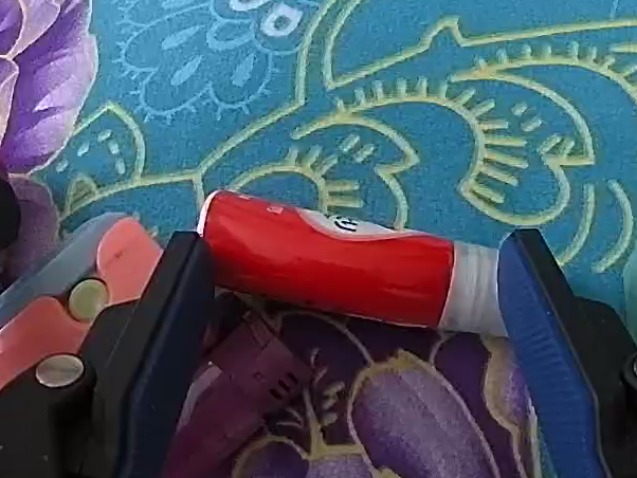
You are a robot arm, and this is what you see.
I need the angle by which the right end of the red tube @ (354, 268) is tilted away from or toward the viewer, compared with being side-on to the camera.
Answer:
toward by 3 degrees
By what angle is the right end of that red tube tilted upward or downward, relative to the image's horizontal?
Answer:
down by 12 degrees
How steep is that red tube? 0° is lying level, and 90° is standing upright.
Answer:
9 degrees
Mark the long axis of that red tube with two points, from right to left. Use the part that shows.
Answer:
(513, 298) and (196, 231)
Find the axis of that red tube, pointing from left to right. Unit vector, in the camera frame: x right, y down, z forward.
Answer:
(0.97, 0.22, -0.12)
